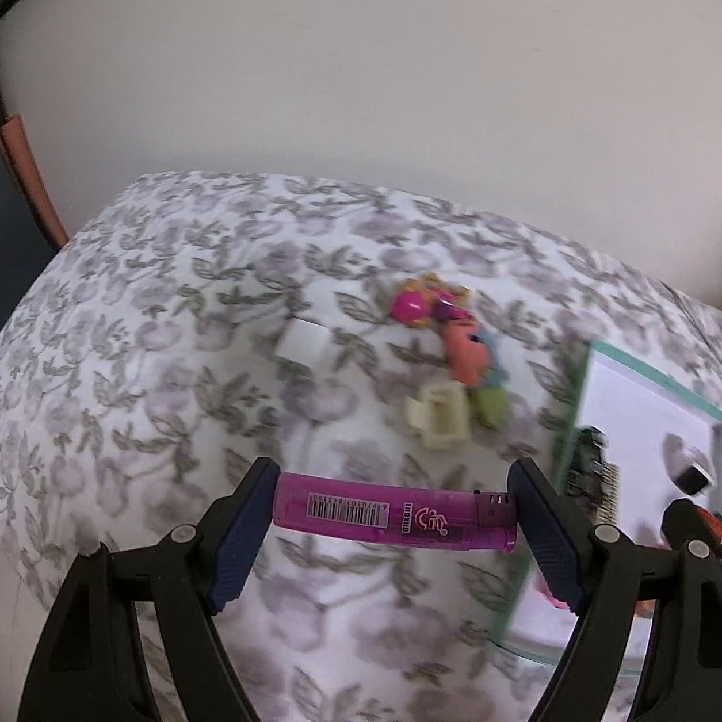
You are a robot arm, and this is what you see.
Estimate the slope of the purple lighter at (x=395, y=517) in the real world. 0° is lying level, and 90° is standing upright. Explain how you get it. Ends: right (x=517, y=525); left (x=274, y=498)
Axis, left to right (right, down, forward): x=0.98, y=0.07, z=-0.21
Up: x=-0.04, y=-0.52, z=-0.85
Result: 6°
